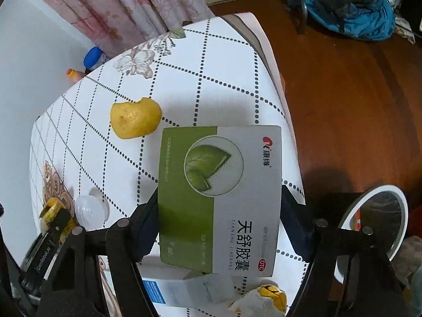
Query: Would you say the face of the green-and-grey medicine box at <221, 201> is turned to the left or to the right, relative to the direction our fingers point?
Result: to the left
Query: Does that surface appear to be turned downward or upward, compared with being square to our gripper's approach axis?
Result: upward
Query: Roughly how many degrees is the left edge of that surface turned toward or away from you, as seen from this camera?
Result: 10° away from me
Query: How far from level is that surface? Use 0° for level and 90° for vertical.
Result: 1°
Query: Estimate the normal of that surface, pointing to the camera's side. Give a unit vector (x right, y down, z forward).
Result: (-0.22, -0.10, -0.97)
